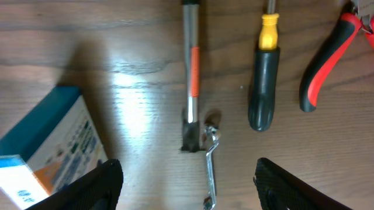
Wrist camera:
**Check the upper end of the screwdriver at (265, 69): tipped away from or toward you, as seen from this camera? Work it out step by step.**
Ends: upper (270, 0); lower (260, 131)
Axis, lower to upper (right, down, forward): [-0.10, -0.89, -0.44]
Result: toward

